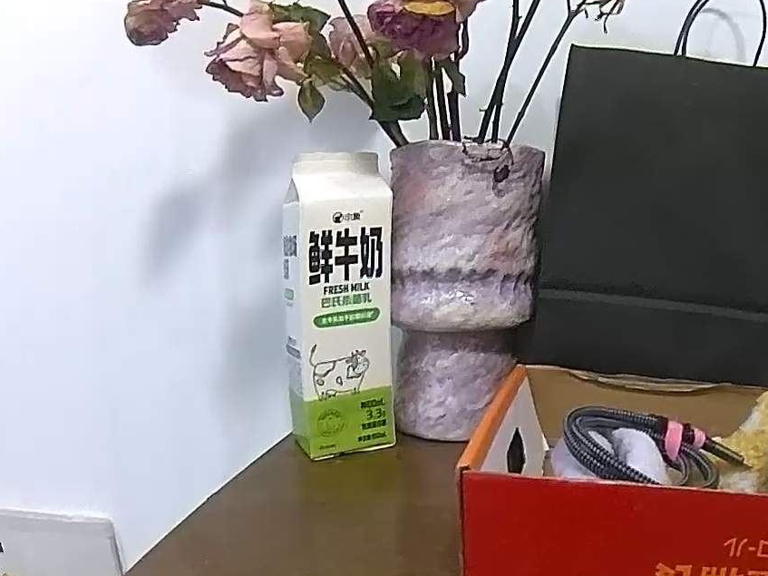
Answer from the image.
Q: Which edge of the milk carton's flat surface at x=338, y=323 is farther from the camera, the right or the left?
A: the right edge
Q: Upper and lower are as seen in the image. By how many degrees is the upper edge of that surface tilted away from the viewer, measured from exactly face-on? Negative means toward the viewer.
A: -6
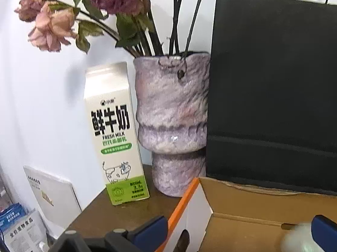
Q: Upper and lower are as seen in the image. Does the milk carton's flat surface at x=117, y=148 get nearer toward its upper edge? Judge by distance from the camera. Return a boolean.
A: true
